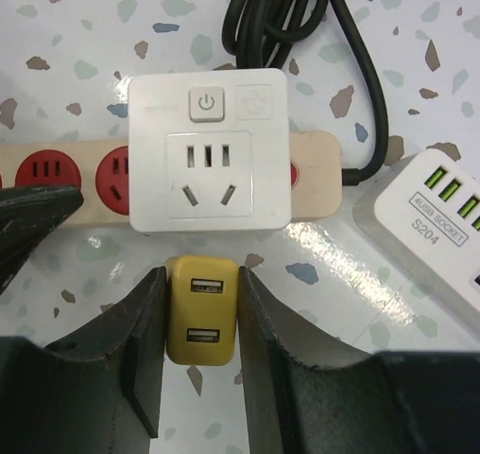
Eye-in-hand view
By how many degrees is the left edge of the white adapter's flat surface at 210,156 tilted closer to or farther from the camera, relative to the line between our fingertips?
3° farther from the camera
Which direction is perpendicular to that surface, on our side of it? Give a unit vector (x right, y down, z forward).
(0.03, -0.02, -1.00)
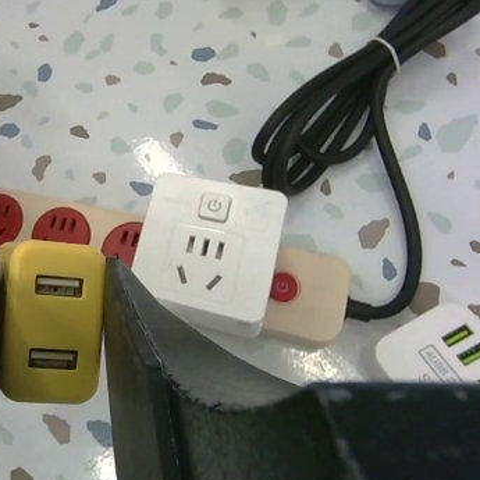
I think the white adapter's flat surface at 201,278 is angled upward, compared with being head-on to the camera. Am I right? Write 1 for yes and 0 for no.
1
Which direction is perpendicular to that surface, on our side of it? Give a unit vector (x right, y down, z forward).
(0.00, -0.26, -0.97)
